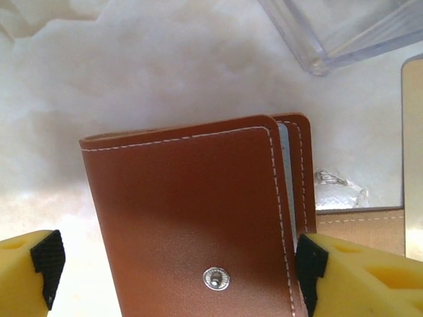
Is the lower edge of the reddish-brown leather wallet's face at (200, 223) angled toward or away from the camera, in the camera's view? away from the camera
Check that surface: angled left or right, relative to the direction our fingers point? left
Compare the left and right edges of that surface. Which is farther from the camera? the left edge
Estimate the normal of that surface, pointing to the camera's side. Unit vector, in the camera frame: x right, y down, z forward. (-0.09, 0.28, -0.96)
